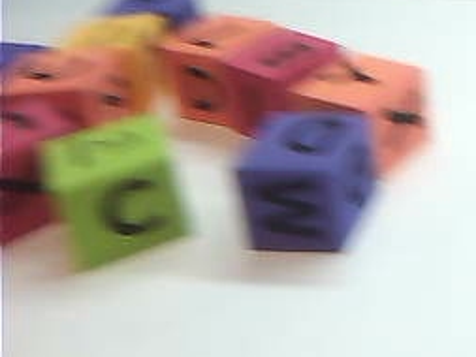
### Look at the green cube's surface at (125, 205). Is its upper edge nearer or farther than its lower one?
nearer

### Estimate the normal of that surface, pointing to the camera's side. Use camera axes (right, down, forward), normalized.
(0.22, 0.51, -0.83)

